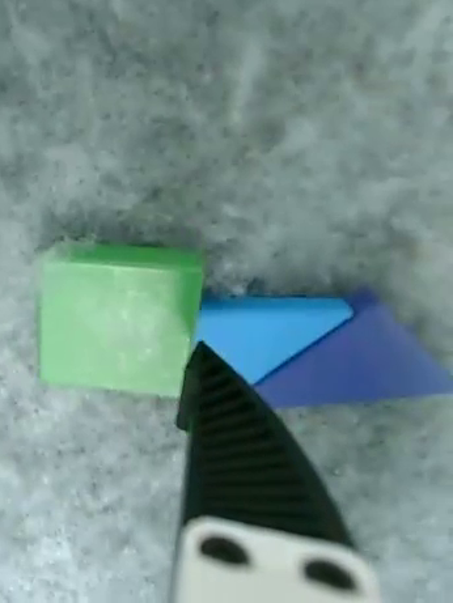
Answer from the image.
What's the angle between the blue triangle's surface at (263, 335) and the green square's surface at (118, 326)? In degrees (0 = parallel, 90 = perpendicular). 5°
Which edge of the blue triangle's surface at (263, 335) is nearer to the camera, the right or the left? Left
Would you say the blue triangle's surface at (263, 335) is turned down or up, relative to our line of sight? Down
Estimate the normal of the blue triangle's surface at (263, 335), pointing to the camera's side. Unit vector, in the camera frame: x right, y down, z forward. (0.31, 0.55, -0.77)
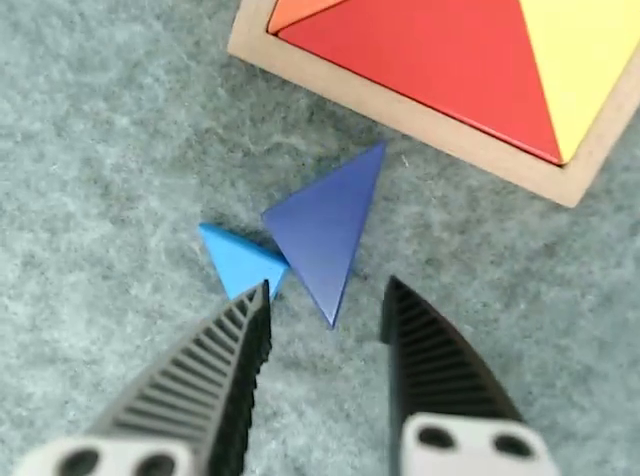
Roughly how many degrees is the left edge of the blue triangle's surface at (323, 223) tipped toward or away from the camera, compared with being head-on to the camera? Away by 5°
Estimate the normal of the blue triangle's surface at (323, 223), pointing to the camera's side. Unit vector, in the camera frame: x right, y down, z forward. (-0.09, 0.24, -0.97)
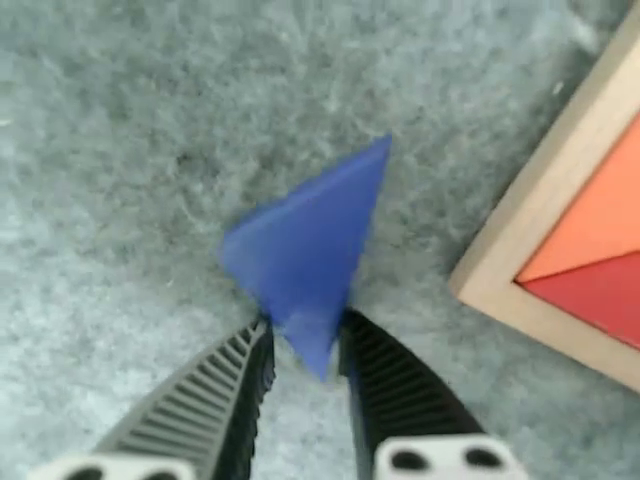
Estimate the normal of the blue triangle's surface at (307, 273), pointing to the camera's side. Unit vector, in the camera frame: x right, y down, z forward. (0.07, 0.42, -0.90)
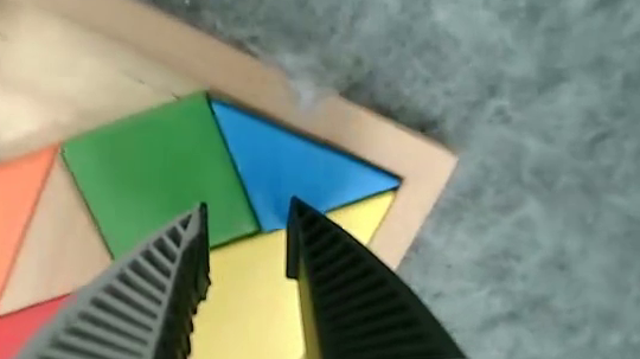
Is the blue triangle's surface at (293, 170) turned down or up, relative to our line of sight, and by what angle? Down by 16°
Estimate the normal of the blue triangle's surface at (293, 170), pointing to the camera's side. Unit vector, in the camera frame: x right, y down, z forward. (0.16, 0.29, -0.94)
